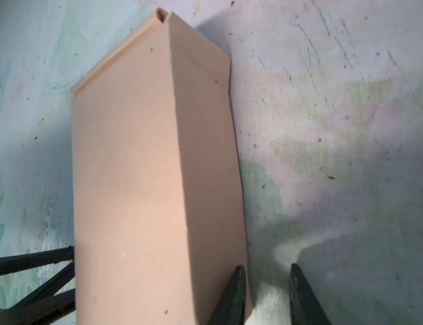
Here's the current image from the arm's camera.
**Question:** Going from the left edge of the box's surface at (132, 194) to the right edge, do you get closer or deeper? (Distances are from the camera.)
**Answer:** closer

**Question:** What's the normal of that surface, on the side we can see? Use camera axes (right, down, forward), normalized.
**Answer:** (-0.68, -0.07, -0.73)

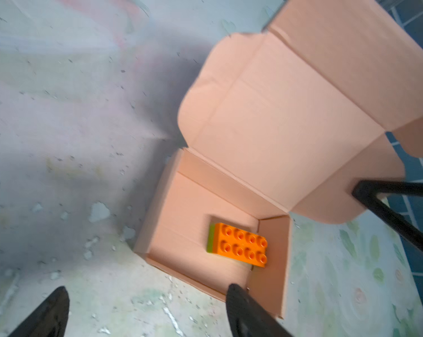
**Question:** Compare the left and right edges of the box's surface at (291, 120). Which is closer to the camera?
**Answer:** left

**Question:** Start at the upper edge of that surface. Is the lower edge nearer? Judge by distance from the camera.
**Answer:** no

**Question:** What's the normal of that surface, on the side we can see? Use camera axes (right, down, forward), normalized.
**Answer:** (0.15, 0.47, -0.87)

